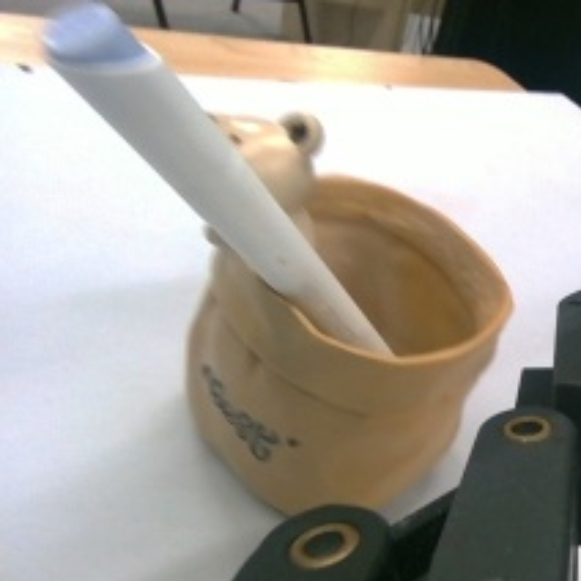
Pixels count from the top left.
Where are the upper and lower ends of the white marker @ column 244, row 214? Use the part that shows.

column 58, row 15 and column 380, row 360

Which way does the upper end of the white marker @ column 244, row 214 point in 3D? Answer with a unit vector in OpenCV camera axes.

[-0.47, -0.52, -0.72]

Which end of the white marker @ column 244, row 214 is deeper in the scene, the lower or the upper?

Lower.

